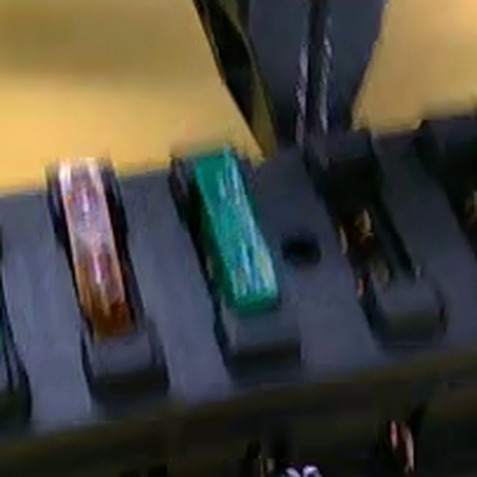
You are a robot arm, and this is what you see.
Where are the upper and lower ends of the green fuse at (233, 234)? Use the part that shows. (211, 153) and (254, 313)
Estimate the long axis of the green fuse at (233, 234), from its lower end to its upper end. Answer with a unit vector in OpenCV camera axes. [-0.21, -0.76, 0.61]
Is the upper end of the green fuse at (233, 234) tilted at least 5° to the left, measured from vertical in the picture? yes
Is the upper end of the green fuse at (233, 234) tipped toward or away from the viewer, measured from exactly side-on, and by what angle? away by 38°
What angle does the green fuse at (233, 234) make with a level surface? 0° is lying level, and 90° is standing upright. 3°
